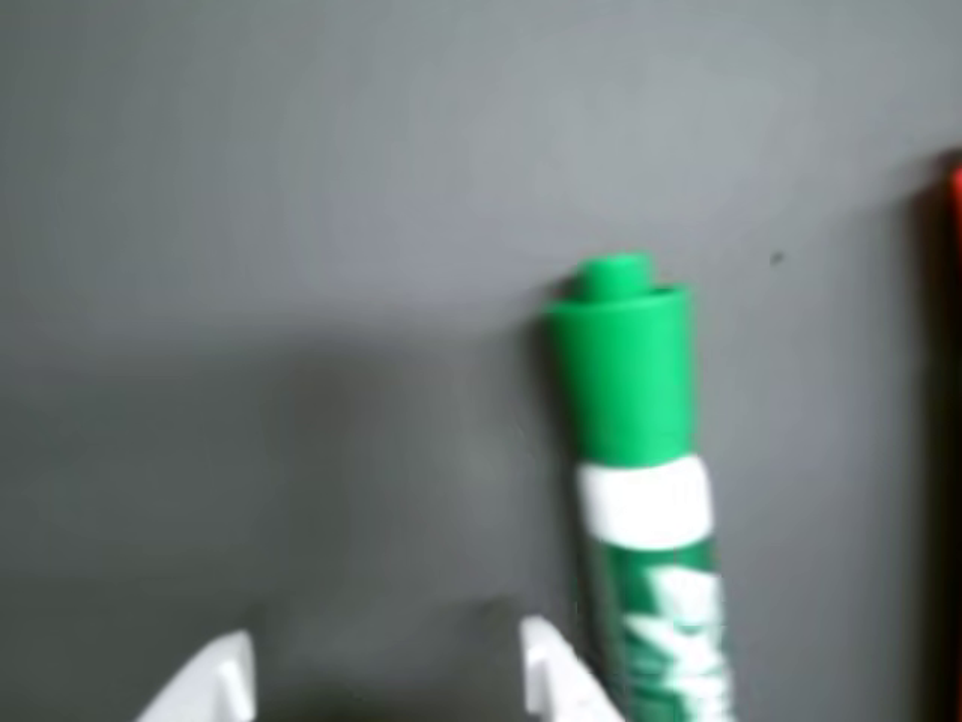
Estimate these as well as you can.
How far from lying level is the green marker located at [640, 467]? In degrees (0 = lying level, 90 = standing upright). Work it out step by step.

Ends: upper [604, 256]; lower [683, 721]
Axis, lower to upper (right, down, forward): (-0.21, -0.96, -0.17)
Up: (-0.08, 0.19, -0.98)
Result: 0 deg.

